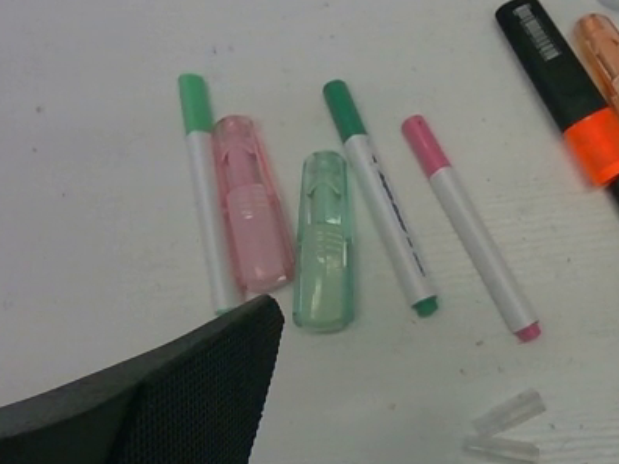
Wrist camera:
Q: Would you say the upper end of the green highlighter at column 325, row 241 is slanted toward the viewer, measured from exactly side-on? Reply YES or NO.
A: NO
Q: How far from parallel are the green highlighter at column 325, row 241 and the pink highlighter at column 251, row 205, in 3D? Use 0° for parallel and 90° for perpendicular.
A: 13 deg
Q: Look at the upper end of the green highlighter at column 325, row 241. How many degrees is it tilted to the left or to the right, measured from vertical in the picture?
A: 0 deg
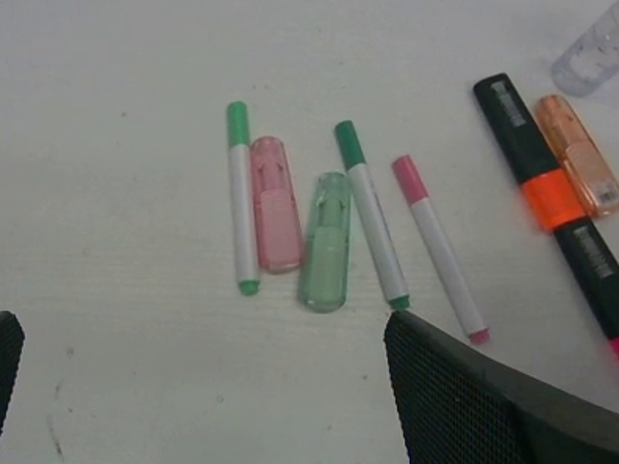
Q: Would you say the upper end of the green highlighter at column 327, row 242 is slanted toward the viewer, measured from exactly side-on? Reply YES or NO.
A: NO
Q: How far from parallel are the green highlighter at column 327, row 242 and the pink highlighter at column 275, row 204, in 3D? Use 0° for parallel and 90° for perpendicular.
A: 14 deg
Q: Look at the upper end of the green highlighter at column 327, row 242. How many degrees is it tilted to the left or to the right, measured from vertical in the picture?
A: 5 deg to the right
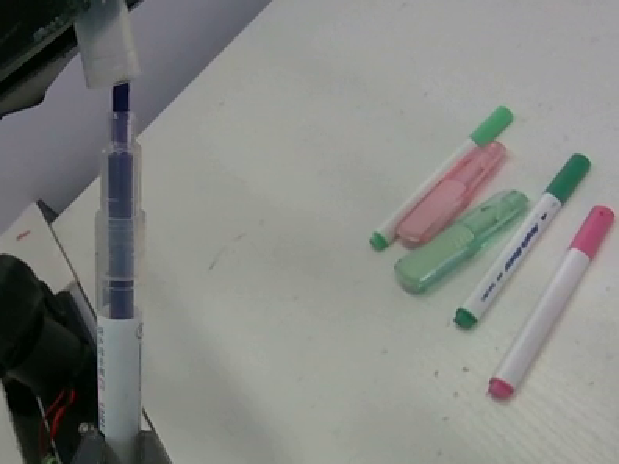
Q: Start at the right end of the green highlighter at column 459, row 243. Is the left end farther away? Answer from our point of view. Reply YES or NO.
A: NO
